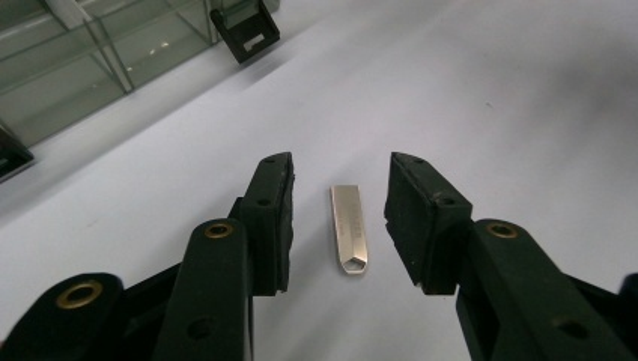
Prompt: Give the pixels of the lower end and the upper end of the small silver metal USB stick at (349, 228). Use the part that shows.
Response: (355, 275) and (343, 184)

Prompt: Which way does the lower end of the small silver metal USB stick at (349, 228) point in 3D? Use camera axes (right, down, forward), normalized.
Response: [0.10, 0.92, -0.39]

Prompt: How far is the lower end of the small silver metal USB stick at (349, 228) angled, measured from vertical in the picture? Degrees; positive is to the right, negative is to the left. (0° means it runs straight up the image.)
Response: 8

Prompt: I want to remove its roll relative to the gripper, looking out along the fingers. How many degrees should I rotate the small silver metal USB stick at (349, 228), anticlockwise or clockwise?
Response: turn it 7° clockwise

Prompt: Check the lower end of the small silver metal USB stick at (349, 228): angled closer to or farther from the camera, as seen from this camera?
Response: closer

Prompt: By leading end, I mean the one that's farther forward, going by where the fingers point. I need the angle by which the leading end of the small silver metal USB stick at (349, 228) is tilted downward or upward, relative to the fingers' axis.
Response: 50° up

